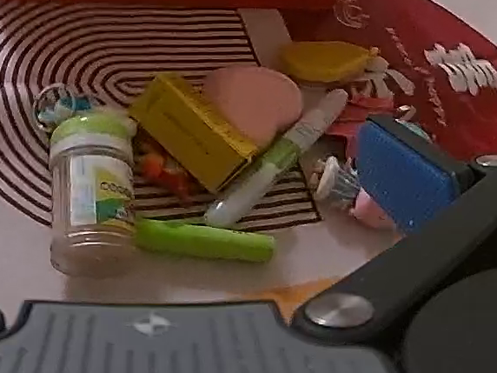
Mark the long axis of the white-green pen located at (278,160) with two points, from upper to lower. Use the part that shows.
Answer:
(344,90) and (209,227)
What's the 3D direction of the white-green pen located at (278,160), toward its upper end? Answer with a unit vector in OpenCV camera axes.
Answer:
(0.58, -0.58, 0.57)
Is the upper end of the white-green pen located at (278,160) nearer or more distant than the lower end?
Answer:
More distant
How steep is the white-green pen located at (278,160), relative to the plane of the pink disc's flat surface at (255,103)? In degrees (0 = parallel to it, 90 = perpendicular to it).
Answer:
3°
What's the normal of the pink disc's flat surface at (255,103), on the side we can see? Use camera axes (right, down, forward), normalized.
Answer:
(0.32, -0.43, -0.85)
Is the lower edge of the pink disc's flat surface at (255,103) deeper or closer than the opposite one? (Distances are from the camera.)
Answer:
Closer
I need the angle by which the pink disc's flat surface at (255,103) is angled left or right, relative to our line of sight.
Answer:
Right by 22°
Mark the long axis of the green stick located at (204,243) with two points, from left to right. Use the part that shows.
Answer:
(134,233) and (275,251)
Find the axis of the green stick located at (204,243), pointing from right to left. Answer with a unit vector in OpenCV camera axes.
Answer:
(-0.95, -0.14, -0.27)
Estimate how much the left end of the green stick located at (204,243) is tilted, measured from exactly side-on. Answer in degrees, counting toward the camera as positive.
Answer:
13
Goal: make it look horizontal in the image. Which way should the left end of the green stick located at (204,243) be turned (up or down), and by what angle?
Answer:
Turn it down by 7°
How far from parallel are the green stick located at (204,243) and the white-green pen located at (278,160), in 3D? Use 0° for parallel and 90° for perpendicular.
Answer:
51°
